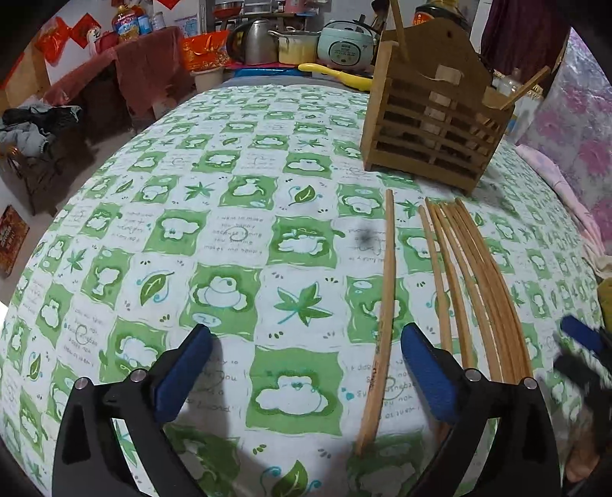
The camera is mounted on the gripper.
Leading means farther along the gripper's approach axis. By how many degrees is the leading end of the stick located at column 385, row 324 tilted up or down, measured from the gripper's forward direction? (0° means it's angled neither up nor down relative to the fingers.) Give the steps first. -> Ends: upper column 389, row 189; lower column 362, row 456
Axis, lower to upper (right, down, forward): [0.25, -0.73, 0.63]
Fingers: [-0.01, -0.22, 0.98]
Result: 37° up
